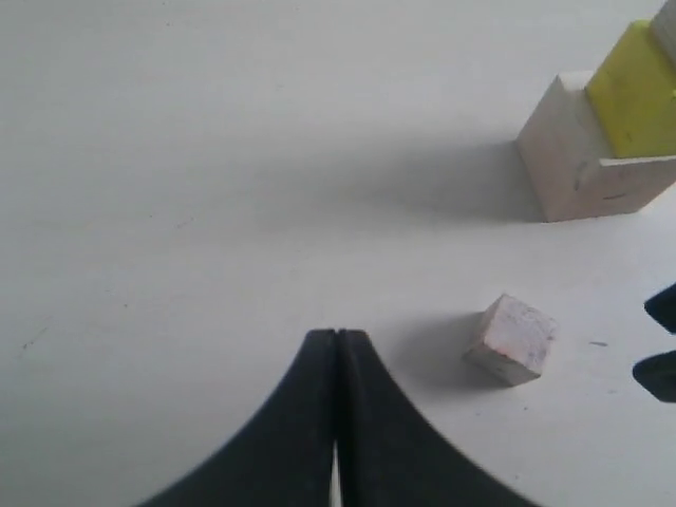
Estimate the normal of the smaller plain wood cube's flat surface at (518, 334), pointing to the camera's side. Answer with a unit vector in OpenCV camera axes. (0.07, -0.41, -0.91)
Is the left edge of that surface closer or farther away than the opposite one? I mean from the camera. Closer.
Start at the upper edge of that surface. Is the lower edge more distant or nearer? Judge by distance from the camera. Nearer.
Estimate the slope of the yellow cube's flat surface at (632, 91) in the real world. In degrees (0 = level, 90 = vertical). 90 deg.
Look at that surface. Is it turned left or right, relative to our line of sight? Left.
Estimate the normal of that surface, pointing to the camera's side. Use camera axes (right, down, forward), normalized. (-0.99, 0.09, -0.12)
